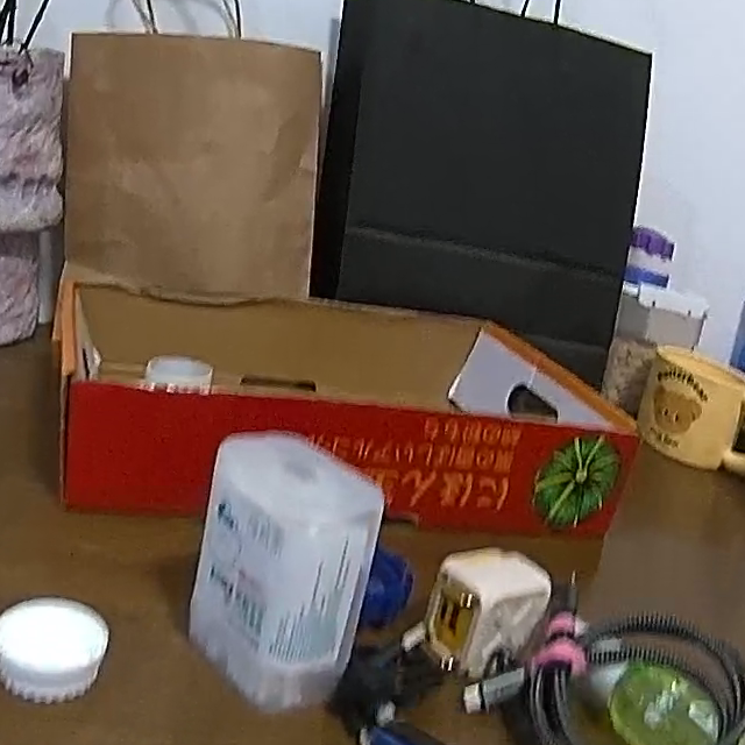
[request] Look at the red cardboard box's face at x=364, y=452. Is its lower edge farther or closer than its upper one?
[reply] farther
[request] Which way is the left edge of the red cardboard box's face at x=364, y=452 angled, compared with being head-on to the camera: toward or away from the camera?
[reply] toward the camera
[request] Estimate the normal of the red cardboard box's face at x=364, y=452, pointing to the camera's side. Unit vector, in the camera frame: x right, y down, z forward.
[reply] (0.30, 0.38, -0.88)
